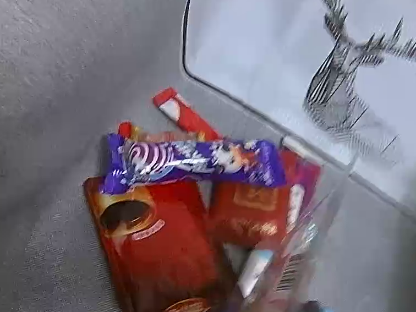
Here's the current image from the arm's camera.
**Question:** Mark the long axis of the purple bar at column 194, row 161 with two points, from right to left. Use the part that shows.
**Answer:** column 287, row 162 and column 102, row 162

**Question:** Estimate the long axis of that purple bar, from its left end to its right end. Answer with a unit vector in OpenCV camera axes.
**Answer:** [0.94, 0.01, 0.35]

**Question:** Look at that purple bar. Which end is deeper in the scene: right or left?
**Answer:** The right end.

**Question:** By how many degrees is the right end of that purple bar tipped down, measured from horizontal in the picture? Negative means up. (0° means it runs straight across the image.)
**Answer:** 0

